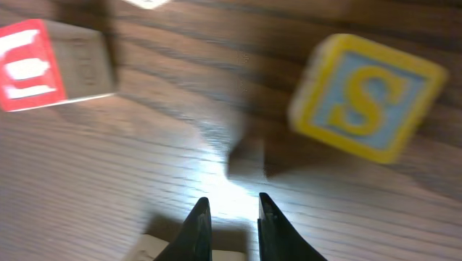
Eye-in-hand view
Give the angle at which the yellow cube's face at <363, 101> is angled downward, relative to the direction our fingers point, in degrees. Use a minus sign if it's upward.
-12

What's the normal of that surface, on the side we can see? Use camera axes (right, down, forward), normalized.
(-0.20, 0.22, -0.95)

